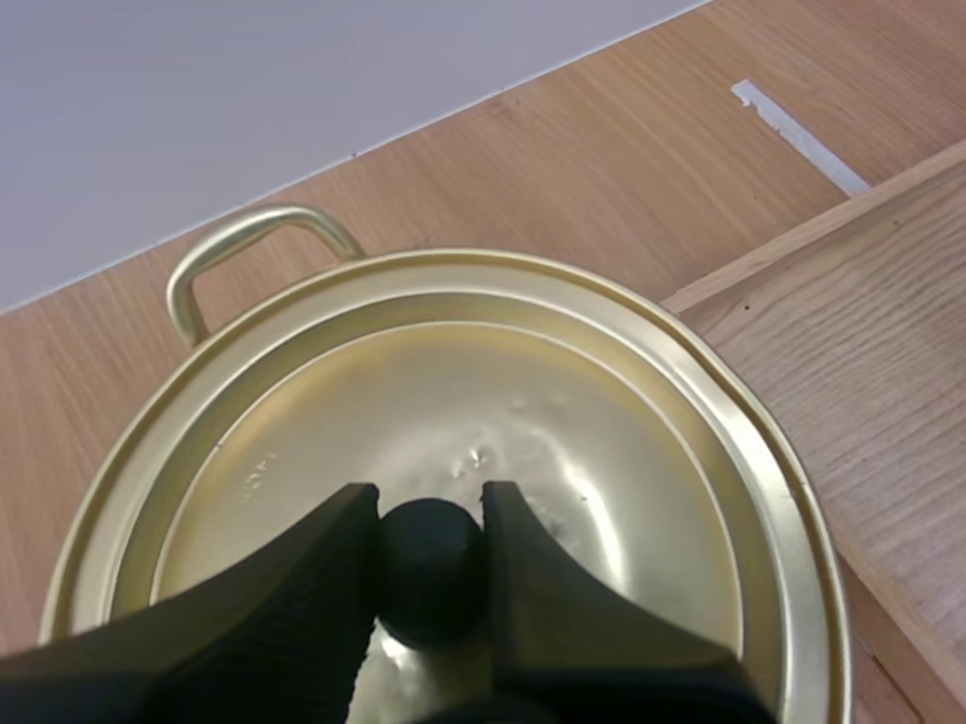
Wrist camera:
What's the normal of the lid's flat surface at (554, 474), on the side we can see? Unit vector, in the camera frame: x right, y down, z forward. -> (-0.07, -0.44, -0.89)
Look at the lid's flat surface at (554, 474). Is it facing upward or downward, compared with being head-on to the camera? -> Up
